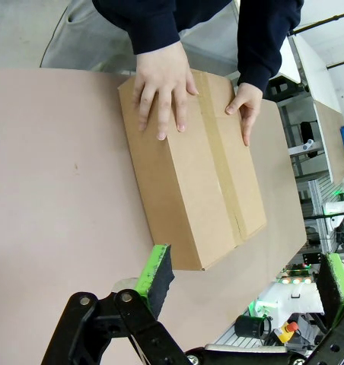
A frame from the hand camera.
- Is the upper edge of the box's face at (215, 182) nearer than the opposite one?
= No.
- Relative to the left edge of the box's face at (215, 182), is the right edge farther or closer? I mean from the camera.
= Farther.
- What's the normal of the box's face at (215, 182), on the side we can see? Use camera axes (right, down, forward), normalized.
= [0.67, -0.19, -0.72]
